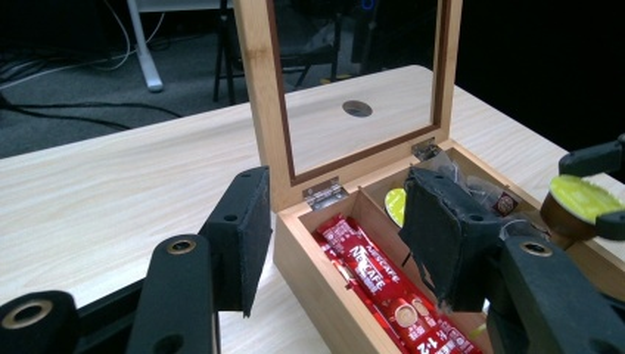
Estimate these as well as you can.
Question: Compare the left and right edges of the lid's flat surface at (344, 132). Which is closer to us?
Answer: Left

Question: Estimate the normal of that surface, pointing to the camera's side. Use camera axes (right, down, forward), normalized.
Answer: (0.58, 0.19, -0.79)

